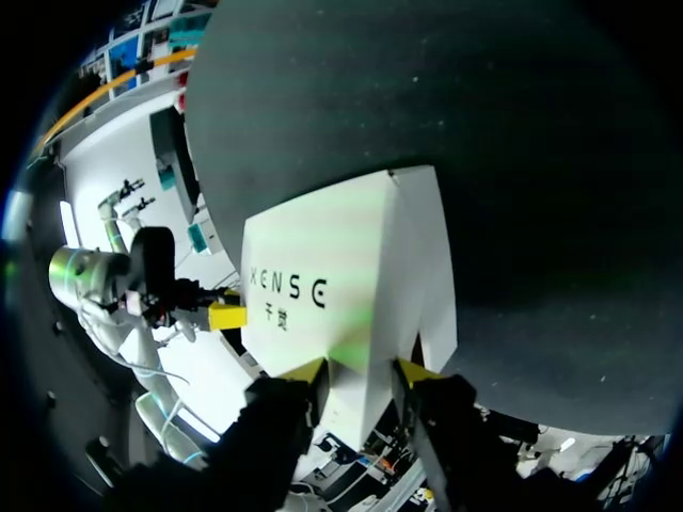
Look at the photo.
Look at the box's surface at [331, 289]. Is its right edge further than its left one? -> no
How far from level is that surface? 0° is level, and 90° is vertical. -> 29°
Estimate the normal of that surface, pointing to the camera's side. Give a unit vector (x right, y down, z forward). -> [-0.75, -0.04, -0.66]
